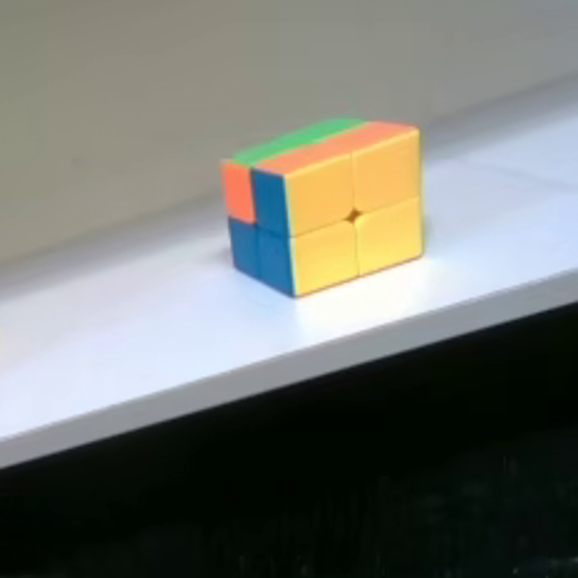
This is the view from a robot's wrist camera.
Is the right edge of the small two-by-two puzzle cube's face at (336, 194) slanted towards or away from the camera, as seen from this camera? Away
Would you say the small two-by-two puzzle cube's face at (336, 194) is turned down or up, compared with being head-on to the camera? Down
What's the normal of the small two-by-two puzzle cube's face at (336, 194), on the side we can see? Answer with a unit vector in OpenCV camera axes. (0.48, 0.32, -0.81)
